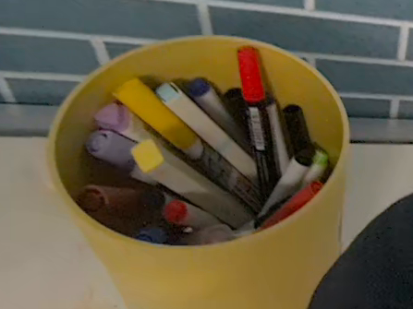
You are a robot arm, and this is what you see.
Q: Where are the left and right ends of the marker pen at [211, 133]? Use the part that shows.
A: [160, 85] and [259, 177]
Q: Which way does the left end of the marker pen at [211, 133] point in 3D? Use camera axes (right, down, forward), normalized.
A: x=-0.59, y=-0.61, z=-0.53
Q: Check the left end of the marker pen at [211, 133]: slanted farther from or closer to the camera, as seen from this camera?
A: closer
